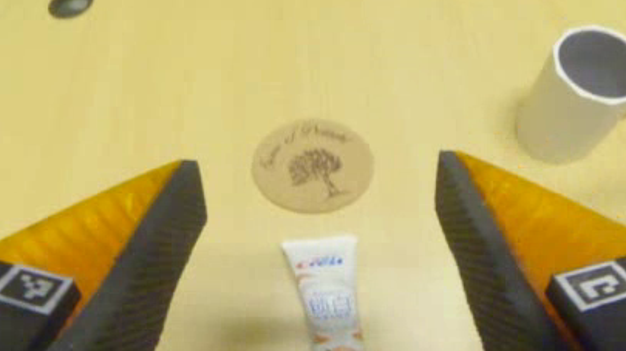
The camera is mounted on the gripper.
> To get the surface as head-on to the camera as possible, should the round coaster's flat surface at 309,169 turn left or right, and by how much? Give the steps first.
Normal (right, down, forward): [0.00, -0.36, -0.93]
Result: 0 degrees.
